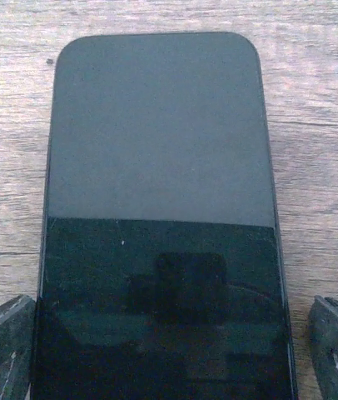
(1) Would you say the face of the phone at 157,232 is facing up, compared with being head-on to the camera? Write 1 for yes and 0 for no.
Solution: 1
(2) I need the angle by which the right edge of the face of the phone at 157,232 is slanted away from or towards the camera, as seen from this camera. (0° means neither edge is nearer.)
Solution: towards by 2 degrees
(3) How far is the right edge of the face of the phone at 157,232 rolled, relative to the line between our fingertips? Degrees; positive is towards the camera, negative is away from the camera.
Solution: -1
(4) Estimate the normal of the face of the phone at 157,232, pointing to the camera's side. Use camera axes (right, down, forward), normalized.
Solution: x=0.00, y=-0.24, z=-0.97
